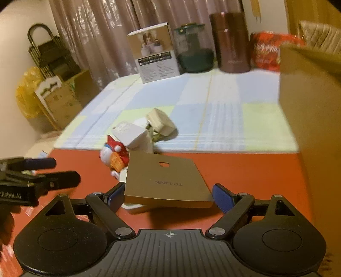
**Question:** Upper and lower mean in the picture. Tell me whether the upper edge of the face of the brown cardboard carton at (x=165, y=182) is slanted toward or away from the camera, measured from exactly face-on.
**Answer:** Away.

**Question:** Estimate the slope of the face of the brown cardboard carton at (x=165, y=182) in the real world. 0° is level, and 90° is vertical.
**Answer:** 33°.

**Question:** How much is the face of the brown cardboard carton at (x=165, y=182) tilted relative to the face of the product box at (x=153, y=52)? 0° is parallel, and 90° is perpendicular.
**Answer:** 72°.

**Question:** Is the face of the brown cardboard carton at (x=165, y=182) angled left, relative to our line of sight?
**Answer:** No.

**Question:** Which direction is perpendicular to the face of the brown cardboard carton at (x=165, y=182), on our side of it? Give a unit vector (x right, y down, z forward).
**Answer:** [0.23, -0.89, -0.40]

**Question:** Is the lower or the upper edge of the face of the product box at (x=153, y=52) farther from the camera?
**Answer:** Lower.

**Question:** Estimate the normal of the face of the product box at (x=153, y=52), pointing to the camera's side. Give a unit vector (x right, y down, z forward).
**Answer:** [-0.06, 0.66, -0.75]

